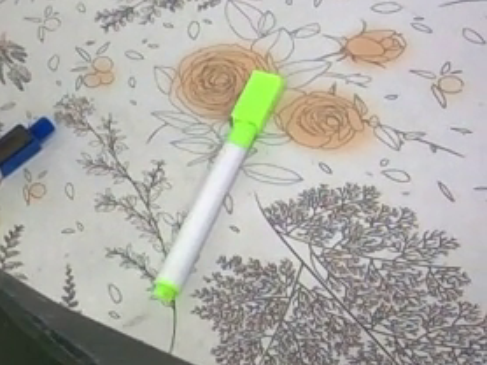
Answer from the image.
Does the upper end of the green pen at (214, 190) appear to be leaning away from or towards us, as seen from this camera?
away
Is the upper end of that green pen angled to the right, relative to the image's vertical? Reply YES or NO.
YES
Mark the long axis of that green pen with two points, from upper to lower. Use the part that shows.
(271, 72) and (160, 301)
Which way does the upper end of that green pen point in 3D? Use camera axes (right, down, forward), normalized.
[0.36, -0.86, 0.37]
